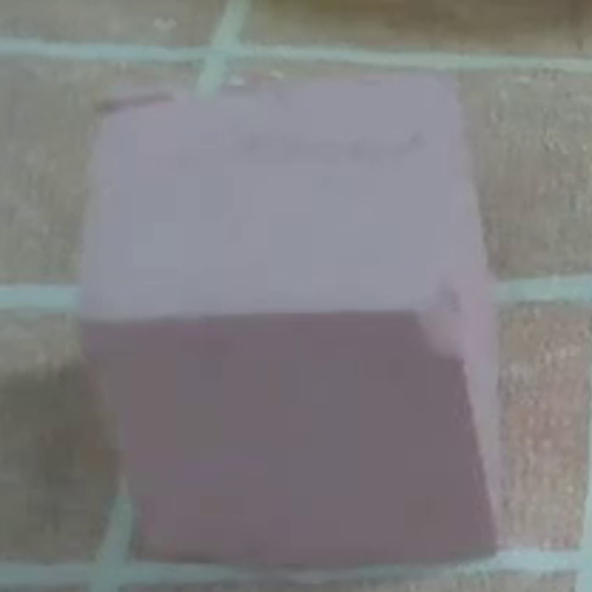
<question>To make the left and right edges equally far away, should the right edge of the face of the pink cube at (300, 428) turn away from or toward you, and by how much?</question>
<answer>turn it 7 deg away from me</answer>
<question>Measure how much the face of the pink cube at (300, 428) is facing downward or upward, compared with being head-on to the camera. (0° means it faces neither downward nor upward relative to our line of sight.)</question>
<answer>45 deg downward</answer>
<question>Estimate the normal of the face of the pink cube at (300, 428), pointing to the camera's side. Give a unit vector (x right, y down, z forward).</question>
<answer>x=-0.09, y=0.66, z=-0.74</answer>
